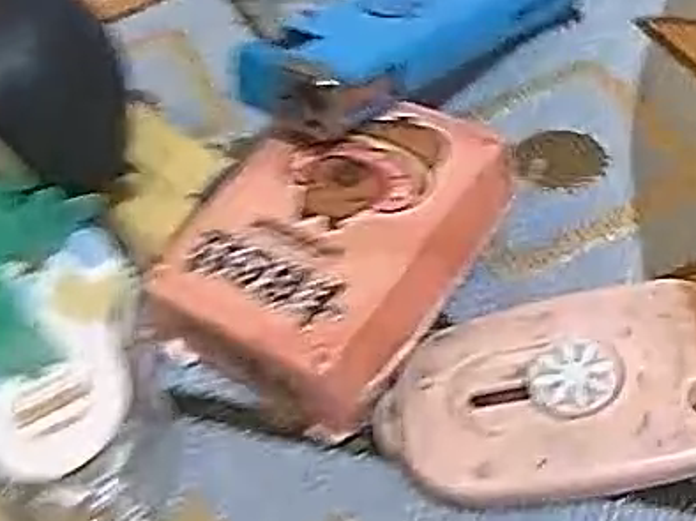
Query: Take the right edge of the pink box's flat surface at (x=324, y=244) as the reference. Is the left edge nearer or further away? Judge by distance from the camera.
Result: Further away
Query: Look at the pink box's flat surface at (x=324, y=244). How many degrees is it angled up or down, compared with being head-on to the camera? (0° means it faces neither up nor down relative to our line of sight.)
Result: 38 degrees up
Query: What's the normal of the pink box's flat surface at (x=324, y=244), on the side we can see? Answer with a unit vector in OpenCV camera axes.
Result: (-0.20, -0.59, -0.78)
